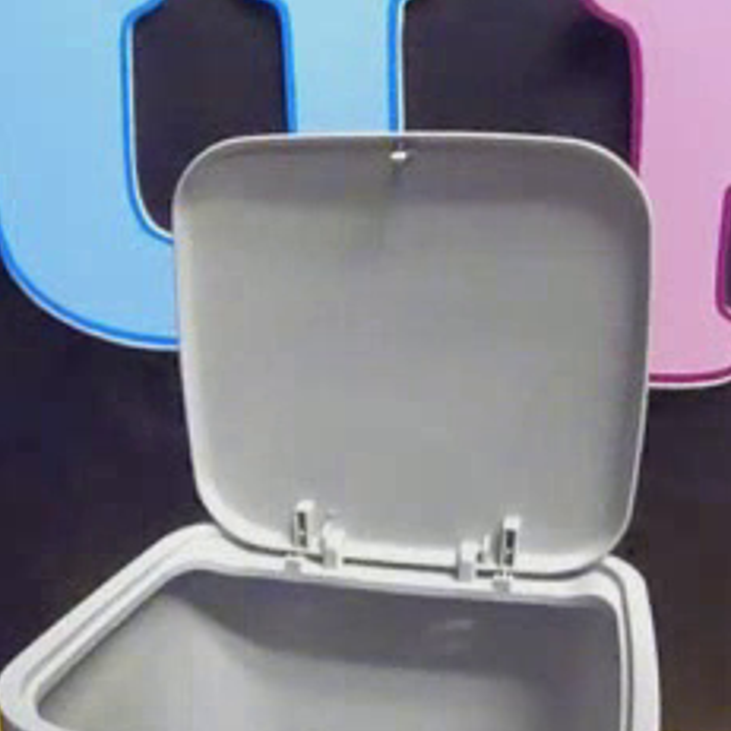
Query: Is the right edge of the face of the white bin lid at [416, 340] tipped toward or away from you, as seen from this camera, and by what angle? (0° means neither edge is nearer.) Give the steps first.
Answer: Normal (right, down, forward): (-0.17, 0.29, -0.94)
Result: 7° toward
